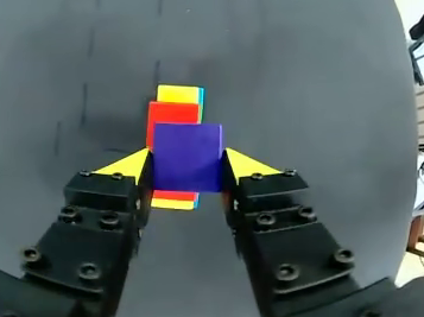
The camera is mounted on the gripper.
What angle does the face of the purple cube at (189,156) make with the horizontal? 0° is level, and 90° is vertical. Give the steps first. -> Normal (right, down, forward): (0.06, 0.01, -1.00)
Up: (0.09, 0.09, -0.99)
Result: 5 deg
